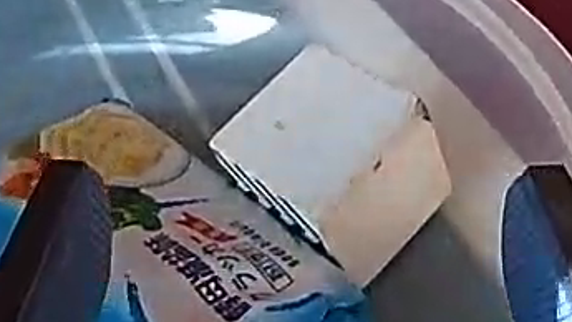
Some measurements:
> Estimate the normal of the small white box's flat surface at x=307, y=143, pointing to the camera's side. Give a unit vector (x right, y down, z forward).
(-0.27, -0.53, -0.81)
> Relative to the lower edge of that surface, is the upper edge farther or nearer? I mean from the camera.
Farther
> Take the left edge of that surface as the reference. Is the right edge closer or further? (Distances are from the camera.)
Closer
